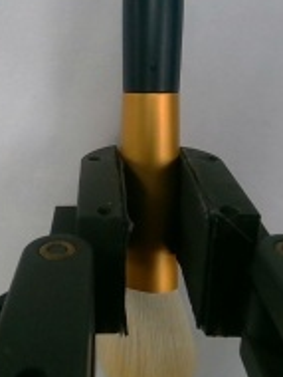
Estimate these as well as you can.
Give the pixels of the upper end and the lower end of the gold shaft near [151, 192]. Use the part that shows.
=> [153, 93] and [150, 292]
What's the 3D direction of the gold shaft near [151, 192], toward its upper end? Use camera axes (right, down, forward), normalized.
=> [0.01, -0.97, -0.25]
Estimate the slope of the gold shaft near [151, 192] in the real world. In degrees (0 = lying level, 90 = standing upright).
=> 1°
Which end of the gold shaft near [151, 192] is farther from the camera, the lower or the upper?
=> lower
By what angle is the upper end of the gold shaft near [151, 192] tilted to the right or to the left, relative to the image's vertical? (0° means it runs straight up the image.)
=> 1° right
